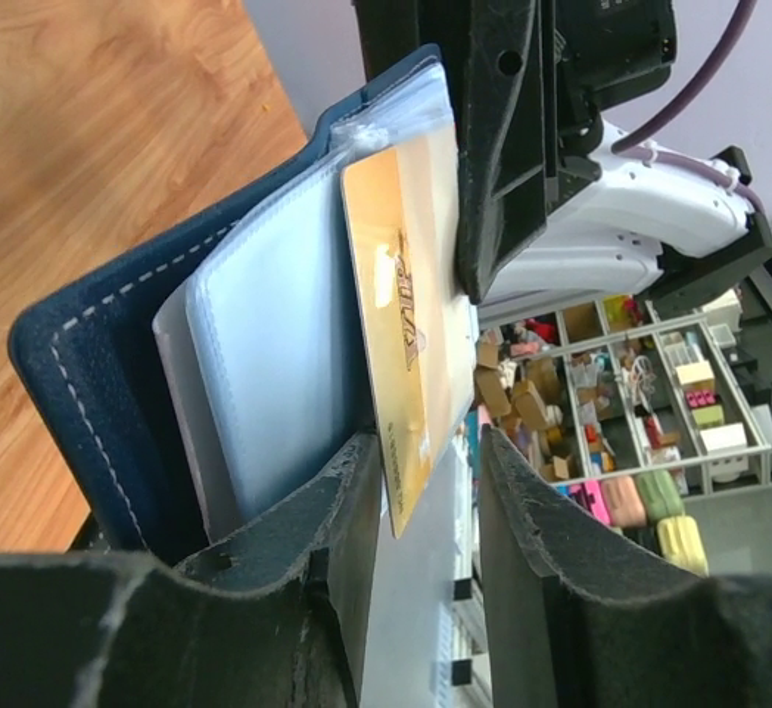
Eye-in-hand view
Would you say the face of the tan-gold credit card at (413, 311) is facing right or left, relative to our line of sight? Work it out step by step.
Normal (right, down, forward): (0.92, -0.02, -0.38)
Result: Right.
